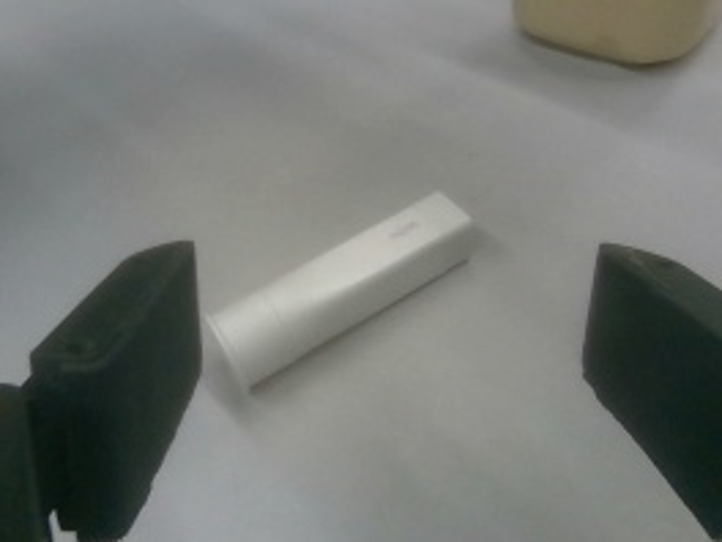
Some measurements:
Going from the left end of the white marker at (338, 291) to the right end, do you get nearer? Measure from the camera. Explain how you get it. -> Ends: right (470, 216); left (203, 369)
Axis, left to right (right, down, forward): x=0.82, y=-0.47, z=0.32
Result: No
